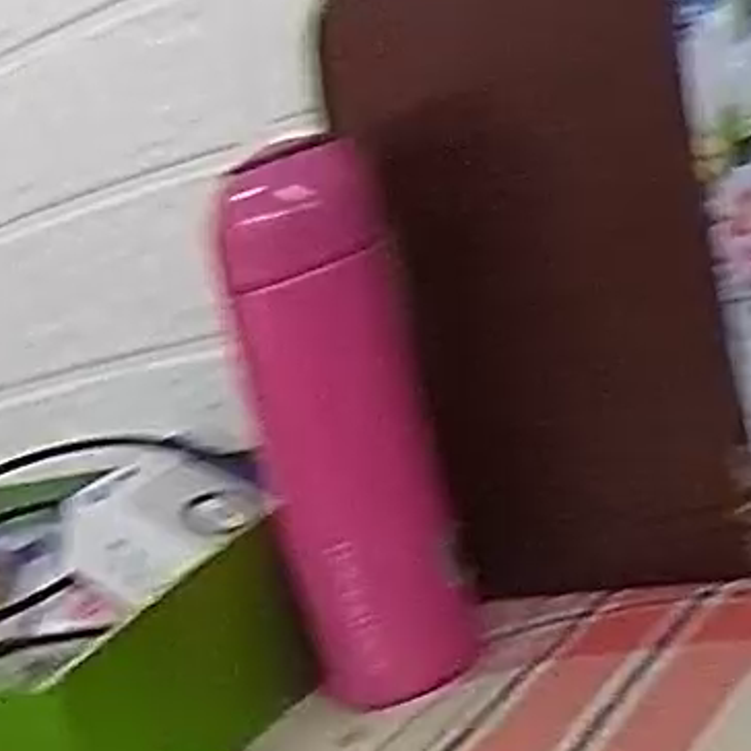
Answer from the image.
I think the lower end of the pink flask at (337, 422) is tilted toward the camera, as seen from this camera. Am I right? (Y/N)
N

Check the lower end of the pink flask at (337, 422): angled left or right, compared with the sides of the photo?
Right

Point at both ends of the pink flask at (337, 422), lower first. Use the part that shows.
(420, 693) and (277, 145)

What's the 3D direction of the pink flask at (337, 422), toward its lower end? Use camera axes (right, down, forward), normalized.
x=0.29, y=0.95, z=0.13

